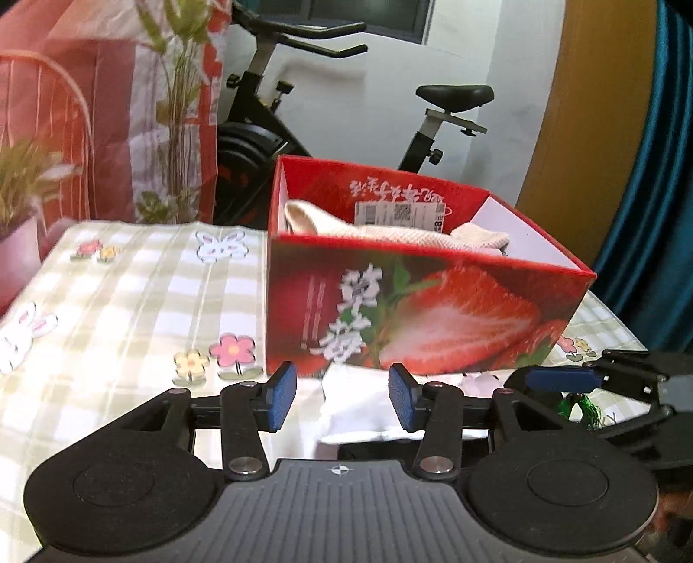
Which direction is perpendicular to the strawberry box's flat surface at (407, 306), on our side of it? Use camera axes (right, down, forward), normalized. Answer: x=0.15, y=0.55, z=-0.82
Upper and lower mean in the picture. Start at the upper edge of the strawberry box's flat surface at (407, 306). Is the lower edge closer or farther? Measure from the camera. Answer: Farther.
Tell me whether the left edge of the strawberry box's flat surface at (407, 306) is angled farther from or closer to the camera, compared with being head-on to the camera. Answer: Closer.
